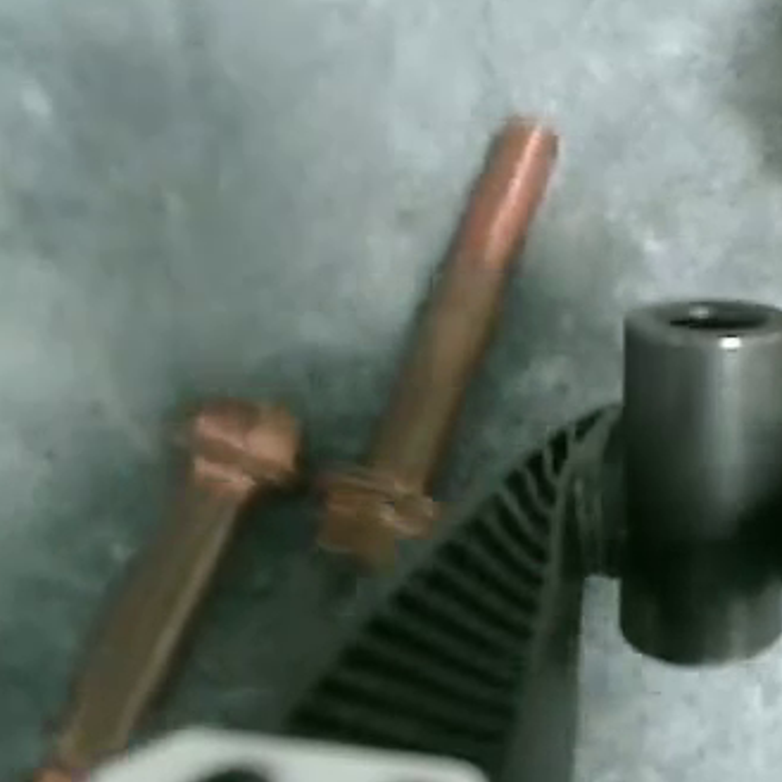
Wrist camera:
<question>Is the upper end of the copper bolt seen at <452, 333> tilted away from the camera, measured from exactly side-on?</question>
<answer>yes</answer>
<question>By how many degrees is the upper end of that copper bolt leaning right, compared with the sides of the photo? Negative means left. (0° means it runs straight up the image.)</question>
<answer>23</answer>
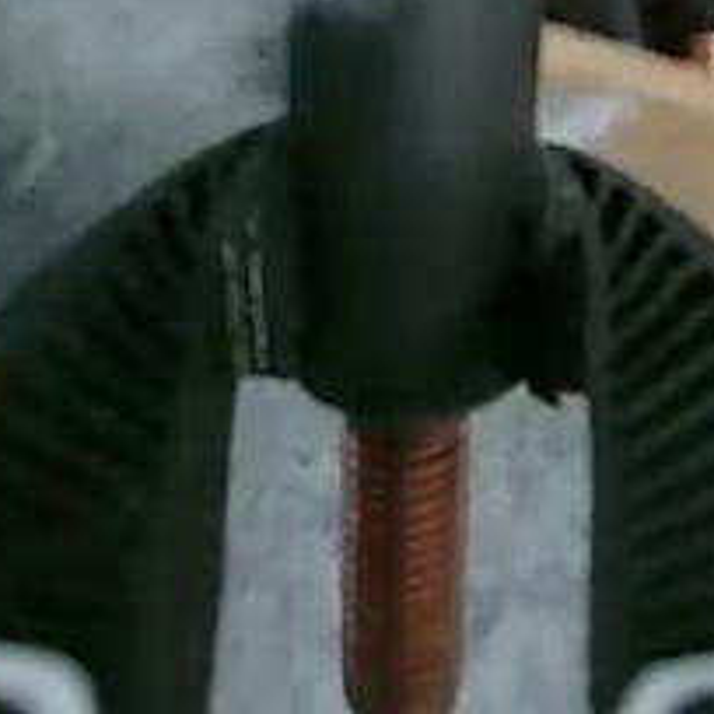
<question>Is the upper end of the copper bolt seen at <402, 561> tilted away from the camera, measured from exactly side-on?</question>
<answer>no</answer>
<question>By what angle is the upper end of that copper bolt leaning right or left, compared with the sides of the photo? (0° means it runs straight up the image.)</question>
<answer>3° right</answer>
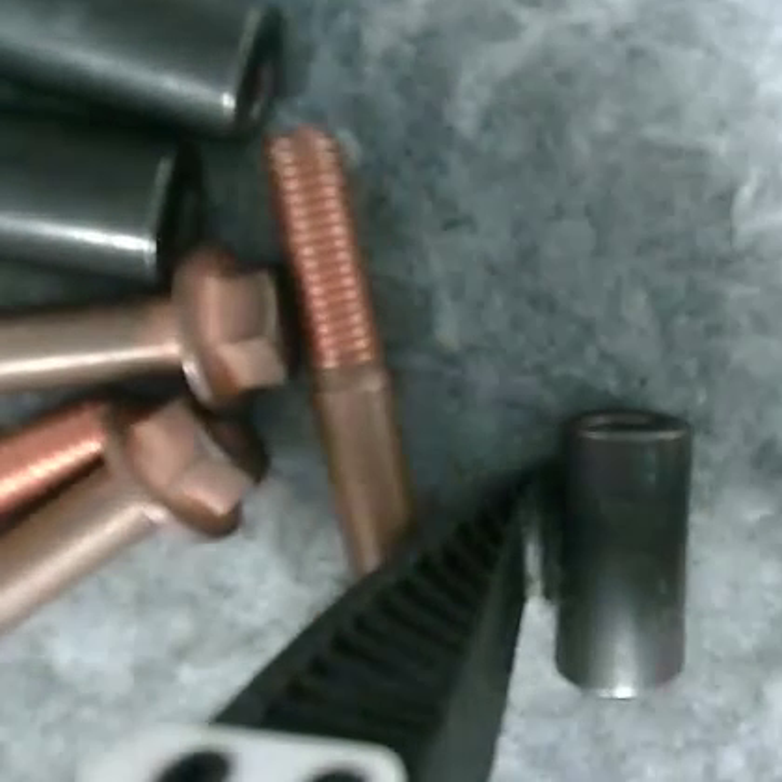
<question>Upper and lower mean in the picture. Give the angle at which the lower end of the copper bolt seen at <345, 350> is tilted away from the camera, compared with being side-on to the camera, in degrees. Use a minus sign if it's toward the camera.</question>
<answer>7</answer>
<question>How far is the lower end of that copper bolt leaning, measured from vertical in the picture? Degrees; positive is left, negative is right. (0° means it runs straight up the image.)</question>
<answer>-12</answer>
